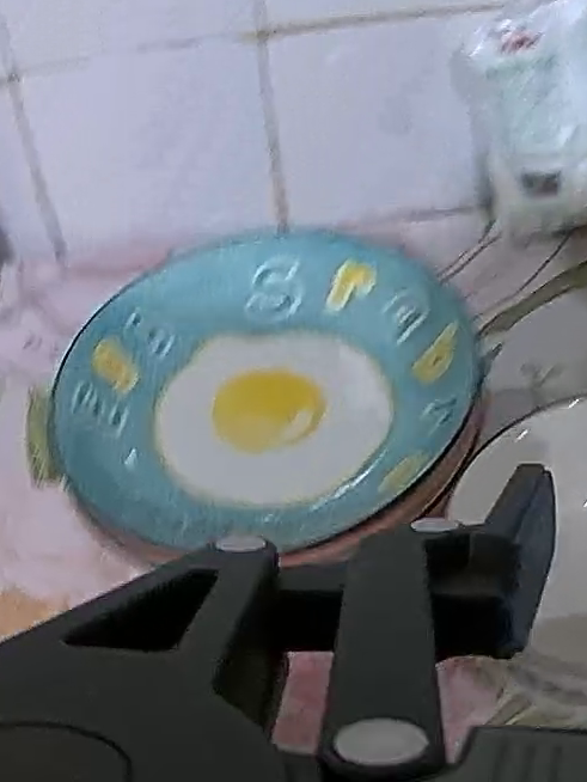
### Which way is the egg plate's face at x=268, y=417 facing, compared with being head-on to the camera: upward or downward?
Up

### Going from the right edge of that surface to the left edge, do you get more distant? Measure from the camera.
Yes

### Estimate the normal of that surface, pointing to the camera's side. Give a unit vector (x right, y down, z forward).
x=-0.15, y=-0.70, z=-0.70

